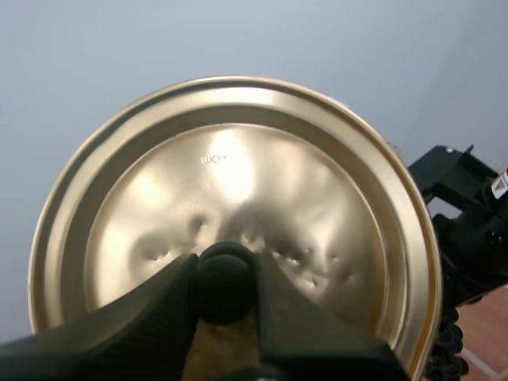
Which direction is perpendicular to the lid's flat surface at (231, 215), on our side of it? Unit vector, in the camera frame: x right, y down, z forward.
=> x=-0.06, y=-0.07, z=-1.00
